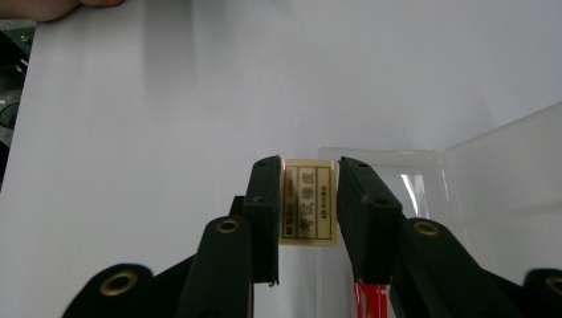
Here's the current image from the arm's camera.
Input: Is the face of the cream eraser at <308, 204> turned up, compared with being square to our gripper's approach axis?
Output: Yes
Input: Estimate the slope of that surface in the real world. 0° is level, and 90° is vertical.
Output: 15 degrees
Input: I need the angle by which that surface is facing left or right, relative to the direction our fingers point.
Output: 0 degrees
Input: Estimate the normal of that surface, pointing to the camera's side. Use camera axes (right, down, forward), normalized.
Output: x=0.00, y=-0.15, z=-0.99
